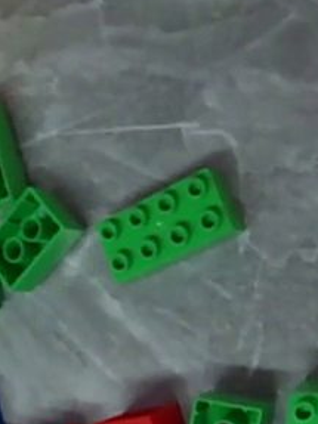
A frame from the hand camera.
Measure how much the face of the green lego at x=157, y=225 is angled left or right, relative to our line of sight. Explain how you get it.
Normal (right, down, forward): [-0.42, -0.05, -0.91]
Result: left by 25 degrees

